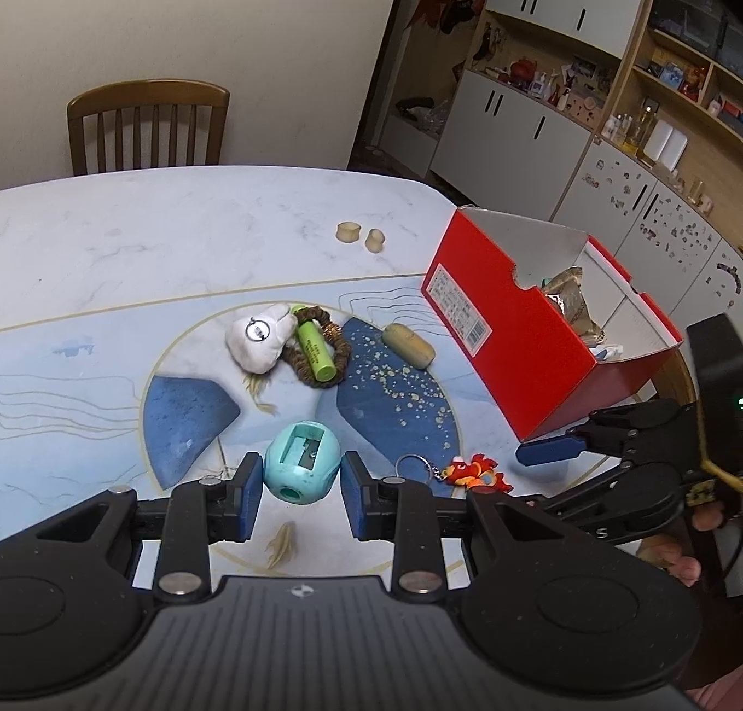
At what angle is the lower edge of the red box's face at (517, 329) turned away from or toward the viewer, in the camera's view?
Away from the viewer by 5°.

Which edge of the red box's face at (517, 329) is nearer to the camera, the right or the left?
The right edge.

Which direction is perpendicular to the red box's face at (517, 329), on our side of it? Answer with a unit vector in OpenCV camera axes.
[-0.86, 0.11, -0.50]

